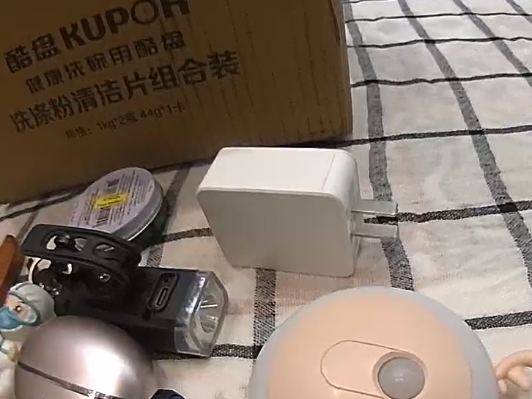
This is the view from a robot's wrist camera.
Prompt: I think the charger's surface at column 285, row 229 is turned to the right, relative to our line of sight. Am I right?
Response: no

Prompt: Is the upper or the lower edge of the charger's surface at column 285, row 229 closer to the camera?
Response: the upper edge

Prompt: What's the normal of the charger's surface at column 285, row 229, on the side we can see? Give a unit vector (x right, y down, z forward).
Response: [-0.30, 0.69, -0.66]

